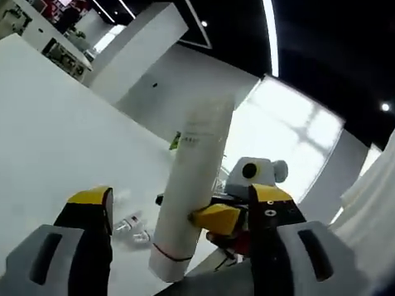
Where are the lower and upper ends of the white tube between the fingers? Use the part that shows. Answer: (158, 279) and (214, 94)
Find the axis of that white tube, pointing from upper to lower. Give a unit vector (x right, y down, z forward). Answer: [-0.26, 0.96, -0.08]
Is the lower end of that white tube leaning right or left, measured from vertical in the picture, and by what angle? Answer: 17° left
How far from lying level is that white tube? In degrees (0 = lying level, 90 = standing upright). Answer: 63°
